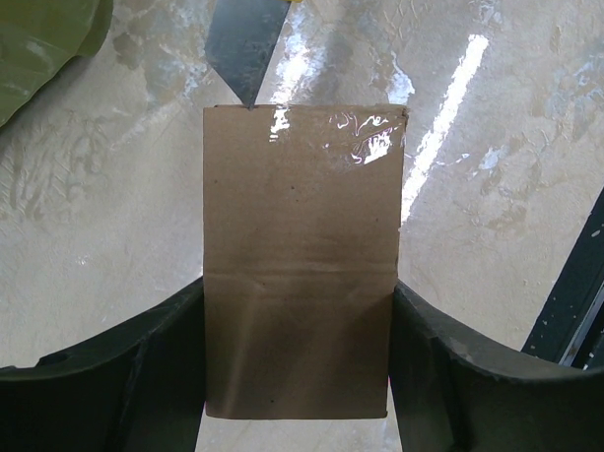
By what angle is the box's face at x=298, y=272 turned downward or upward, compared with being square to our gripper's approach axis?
42° upward
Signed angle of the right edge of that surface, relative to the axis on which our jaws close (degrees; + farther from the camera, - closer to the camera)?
3
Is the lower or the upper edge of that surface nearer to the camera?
the upper edge
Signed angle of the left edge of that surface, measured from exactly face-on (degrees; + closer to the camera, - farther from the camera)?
0
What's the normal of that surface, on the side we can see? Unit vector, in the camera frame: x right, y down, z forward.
[0.01, 0.13, -0.99]
